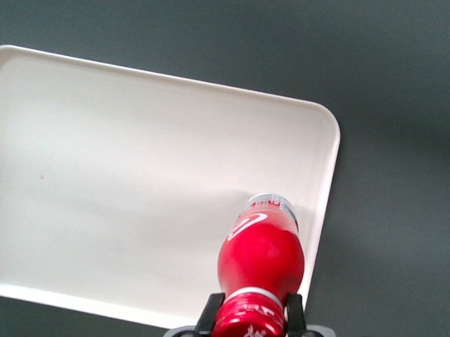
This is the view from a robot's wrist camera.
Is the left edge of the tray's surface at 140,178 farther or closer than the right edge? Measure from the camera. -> Farther.
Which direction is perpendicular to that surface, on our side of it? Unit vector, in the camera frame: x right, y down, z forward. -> (-0.14, -0.01, -0.99)
